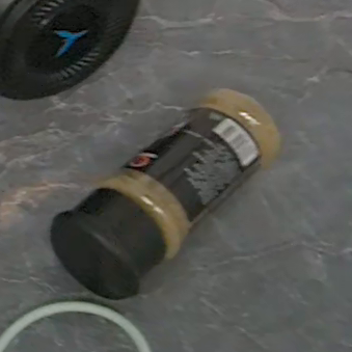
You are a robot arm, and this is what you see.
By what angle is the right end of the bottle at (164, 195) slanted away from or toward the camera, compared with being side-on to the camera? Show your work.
Ends: right (263, 107); left (73, 276)
Axis, left to right (right, down, forward): [0.59, -0.58, 0.57]
Result: away by 34 deg
